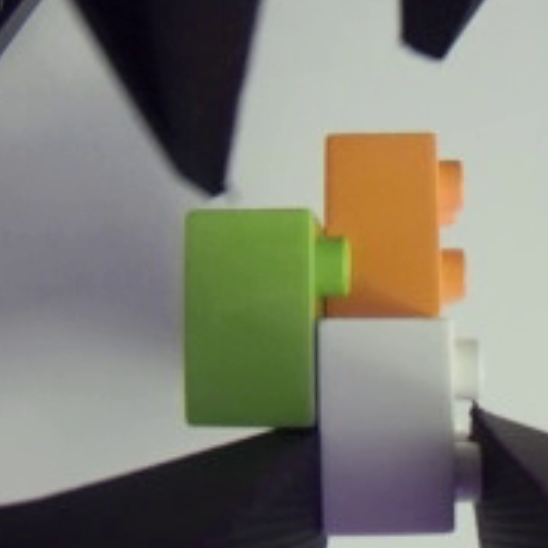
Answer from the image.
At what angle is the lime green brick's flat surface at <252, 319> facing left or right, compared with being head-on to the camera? left by 11 degrees
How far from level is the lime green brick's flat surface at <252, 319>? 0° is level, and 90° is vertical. 37 degrees
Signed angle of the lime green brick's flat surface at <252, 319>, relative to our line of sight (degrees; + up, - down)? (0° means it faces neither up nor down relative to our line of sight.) 2
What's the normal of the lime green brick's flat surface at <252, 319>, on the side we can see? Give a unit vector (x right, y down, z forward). [-0.15, -0.09, -0.98]
